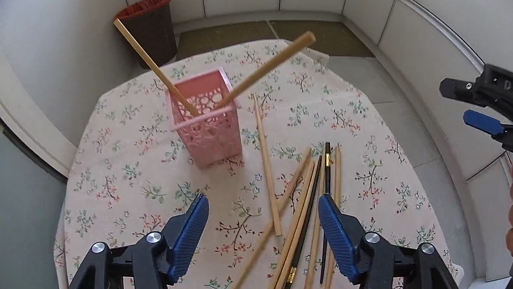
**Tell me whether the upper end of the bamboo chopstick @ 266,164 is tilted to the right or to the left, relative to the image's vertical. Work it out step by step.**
Ends: upper 254,93; lower 279,235
Result: left

